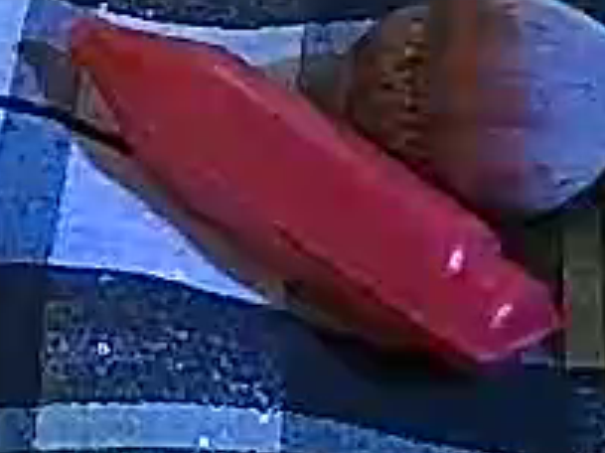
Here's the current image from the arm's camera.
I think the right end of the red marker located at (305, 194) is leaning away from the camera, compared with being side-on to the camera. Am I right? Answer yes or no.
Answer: No.
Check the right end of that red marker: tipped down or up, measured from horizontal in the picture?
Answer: Down.
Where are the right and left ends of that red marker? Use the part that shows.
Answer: (540, 356) and (73, 29)
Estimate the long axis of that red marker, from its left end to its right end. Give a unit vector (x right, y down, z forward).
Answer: (0.73, 0.52, -0.44)
